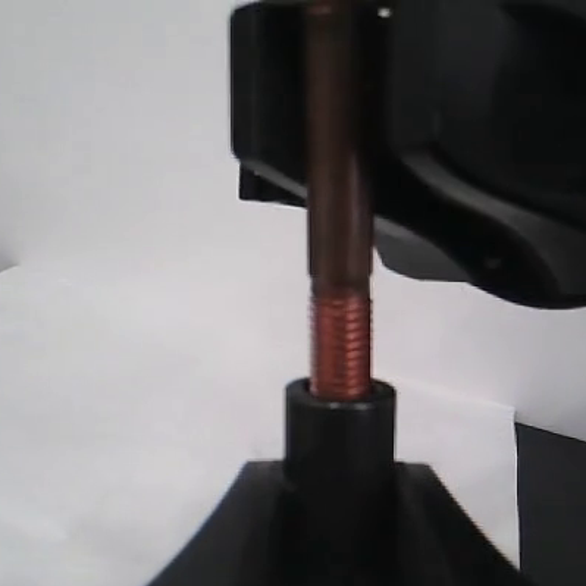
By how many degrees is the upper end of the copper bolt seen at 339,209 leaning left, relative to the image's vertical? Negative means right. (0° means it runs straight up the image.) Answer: 2
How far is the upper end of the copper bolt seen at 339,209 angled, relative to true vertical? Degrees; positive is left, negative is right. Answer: 14
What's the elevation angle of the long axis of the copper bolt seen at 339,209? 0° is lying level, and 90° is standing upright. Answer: 68 degrees
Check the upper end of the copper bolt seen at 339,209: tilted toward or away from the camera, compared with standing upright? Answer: away
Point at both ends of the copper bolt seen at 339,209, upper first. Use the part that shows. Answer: 333,0 and 345,400
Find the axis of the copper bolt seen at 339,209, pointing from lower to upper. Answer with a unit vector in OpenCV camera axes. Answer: [-0.04, -0.99, -0.13]
